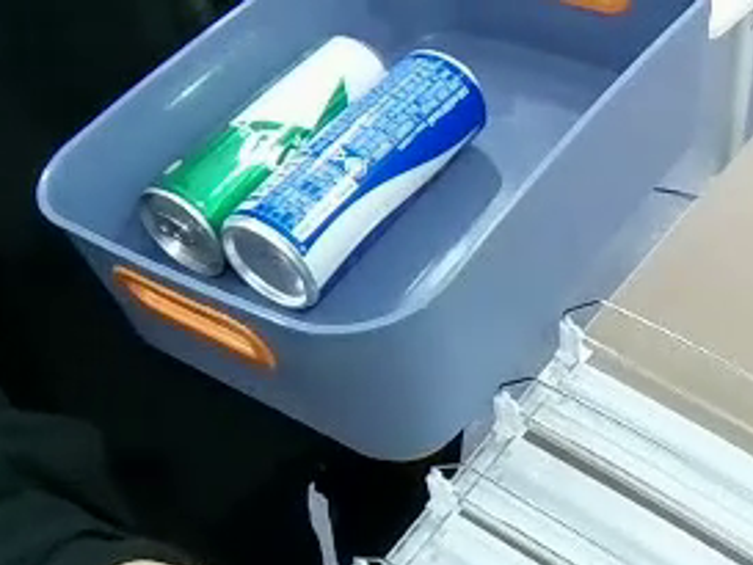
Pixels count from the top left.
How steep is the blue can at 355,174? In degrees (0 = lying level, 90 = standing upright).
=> 0 deg
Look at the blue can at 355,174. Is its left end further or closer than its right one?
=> closer
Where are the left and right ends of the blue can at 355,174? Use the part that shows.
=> 245,281 and 469,72
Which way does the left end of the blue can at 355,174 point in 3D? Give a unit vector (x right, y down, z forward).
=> x=-0.61, y=0.65, z=-0.45
